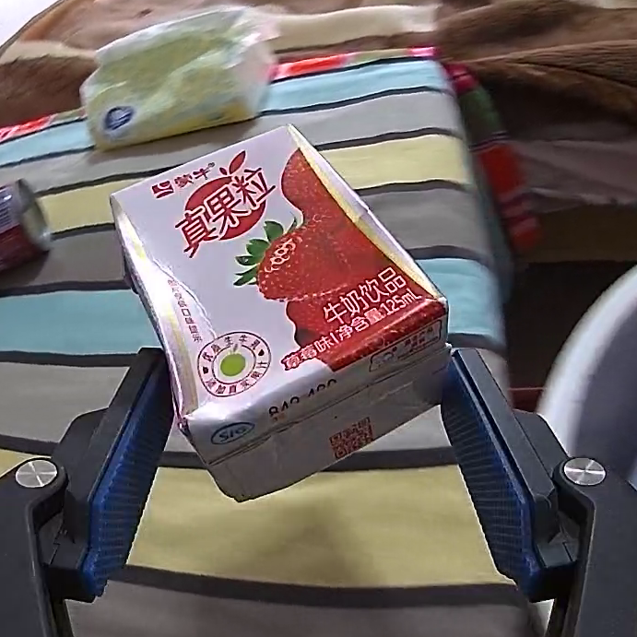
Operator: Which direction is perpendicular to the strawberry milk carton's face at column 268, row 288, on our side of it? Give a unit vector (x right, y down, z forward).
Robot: x=-0.13, y=-0.51, z=-0.85
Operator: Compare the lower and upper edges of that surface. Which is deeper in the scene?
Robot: The upper edge
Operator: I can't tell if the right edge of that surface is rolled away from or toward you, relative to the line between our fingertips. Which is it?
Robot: Toward me
